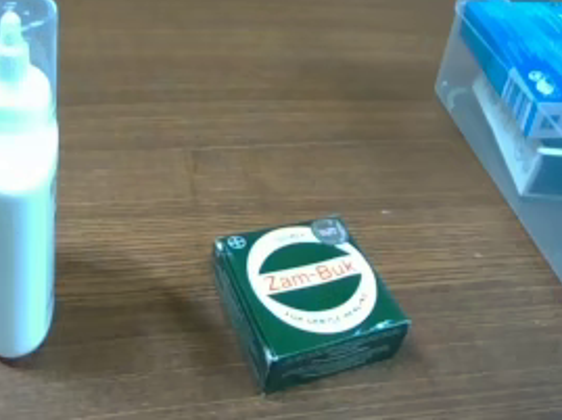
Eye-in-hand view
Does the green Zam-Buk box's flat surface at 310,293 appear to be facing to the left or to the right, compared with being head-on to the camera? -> Right
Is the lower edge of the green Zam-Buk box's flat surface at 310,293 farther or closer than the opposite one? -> Closer
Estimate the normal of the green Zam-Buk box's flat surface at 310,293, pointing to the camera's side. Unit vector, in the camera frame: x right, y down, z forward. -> [0.18, -0.67, -0.72]
